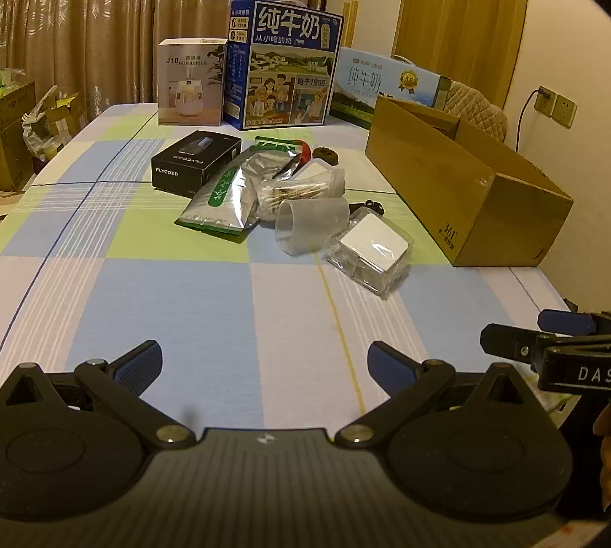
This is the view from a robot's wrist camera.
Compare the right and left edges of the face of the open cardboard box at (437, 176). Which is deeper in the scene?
The left edge.
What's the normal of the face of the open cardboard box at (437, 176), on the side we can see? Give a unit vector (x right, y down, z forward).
[-0.97, 0.03, -0.23]
